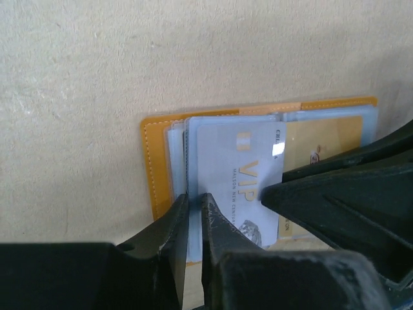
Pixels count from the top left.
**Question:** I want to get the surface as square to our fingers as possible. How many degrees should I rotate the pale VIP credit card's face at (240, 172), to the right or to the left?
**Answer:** turn it 17° to the left

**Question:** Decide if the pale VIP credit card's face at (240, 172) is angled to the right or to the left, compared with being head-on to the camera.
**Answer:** to the right

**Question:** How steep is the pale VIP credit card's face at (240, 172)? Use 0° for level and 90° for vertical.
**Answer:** 1°

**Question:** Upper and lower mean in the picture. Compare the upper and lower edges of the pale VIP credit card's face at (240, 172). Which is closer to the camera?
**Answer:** the upper edge

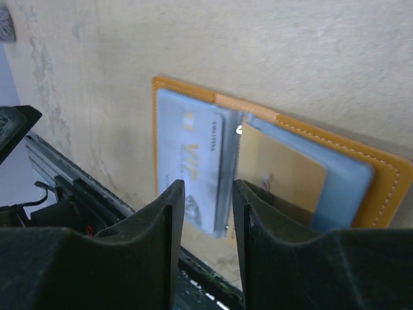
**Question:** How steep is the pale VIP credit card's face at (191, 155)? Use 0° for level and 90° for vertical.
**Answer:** 2°

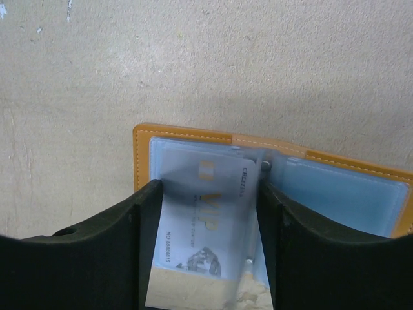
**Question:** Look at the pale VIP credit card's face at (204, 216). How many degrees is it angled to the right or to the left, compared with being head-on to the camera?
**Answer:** 11° to the left

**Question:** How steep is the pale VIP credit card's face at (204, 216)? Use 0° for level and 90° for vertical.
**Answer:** 2°

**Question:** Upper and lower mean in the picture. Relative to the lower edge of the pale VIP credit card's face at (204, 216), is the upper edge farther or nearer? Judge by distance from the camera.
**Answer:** nearer

